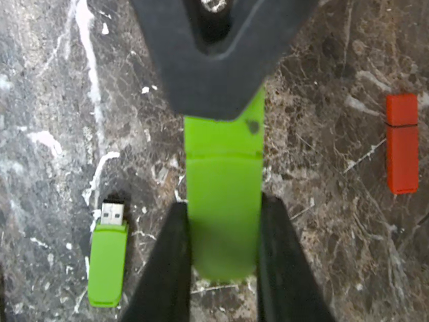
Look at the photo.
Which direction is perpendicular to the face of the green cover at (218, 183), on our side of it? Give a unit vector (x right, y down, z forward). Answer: (0.01, 0.58, -0.81)
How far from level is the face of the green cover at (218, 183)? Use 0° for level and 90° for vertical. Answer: 12°
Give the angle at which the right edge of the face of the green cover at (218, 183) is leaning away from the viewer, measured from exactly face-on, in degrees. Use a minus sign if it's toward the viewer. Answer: 2
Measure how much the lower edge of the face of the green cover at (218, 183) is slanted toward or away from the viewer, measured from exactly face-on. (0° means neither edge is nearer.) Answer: Away from the viewer by 39°
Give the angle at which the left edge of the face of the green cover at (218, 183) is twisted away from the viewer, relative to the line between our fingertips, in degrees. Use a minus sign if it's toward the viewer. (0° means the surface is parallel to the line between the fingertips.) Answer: -3
